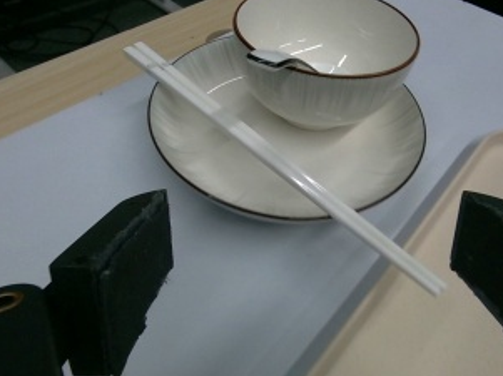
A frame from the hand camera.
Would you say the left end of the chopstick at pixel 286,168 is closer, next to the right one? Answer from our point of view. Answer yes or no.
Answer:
No.
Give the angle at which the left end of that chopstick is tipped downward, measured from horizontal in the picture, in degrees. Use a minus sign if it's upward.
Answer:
-38
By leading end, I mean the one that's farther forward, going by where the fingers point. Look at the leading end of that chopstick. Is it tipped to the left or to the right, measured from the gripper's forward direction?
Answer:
Left.
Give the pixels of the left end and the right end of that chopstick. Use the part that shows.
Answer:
128,43 and 441,291
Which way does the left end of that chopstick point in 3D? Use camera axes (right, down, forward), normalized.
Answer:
x=-0.70, y=-0.60, z=0.39
